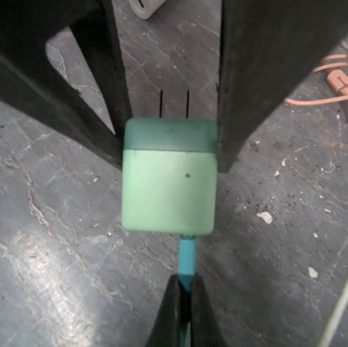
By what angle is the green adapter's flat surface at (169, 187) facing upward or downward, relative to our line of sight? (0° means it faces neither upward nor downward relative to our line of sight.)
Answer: 5 degrees down
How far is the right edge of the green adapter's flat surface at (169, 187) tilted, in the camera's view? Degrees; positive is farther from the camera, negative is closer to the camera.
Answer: -6
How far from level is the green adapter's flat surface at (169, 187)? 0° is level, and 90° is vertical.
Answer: 24 degrees
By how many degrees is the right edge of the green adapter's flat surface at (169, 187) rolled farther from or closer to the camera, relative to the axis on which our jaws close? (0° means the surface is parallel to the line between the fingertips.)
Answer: 1 degree closer
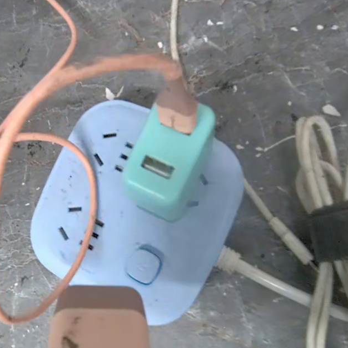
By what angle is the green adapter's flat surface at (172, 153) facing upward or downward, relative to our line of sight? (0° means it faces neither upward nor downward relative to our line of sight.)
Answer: 15 degrees up
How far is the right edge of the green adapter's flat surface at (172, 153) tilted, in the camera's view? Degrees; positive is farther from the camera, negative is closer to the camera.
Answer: -6
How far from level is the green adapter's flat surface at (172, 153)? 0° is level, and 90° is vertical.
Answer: 3 degrees
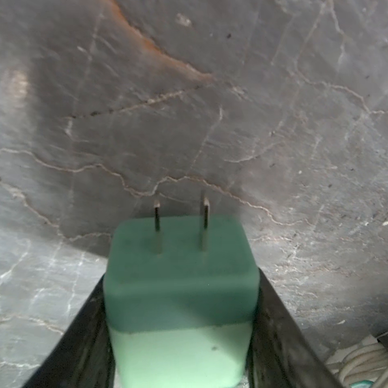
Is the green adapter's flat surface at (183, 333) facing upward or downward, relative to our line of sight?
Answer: down
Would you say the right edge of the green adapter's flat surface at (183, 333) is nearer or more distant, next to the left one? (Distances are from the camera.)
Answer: more distant
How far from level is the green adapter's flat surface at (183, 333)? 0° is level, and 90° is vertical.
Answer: 11 degrees
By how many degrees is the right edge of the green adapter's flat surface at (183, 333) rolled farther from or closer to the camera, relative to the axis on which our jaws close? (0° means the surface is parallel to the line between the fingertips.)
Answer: 5 degrees farther
